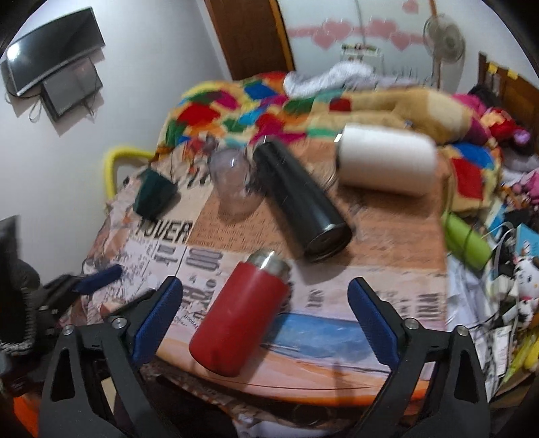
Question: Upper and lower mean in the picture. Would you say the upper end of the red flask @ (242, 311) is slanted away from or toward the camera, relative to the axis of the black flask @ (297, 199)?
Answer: Toward

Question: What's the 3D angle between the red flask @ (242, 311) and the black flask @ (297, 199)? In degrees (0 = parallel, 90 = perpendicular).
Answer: 49 degrees

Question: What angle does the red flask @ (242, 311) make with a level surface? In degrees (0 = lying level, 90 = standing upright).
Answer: 1 degree

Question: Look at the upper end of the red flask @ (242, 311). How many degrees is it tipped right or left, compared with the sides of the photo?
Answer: 29 degrees right

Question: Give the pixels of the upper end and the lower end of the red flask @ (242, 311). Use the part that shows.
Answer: (275, 251) and (208, 370)

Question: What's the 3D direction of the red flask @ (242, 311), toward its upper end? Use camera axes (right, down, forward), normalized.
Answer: (0.45, -0.78, 0.44)

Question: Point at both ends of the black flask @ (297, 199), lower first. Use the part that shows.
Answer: (336, 254) and (256, 145)

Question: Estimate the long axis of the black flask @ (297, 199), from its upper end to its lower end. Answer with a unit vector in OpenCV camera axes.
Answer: (0.35, 0.67, -0.66)

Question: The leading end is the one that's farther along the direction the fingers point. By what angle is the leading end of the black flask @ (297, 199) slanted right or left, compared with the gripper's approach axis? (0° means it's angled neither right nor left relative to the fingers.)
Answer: 22 degrees left

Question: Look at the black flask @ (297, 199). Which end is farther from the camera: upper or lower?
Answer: Upper

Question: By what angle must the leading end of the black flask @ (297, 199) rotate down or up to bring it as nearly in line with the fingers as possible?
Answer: Turn it 31 degrees down

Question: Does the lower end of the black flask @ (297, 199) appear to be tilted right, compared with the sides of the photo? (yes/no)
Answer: Yes

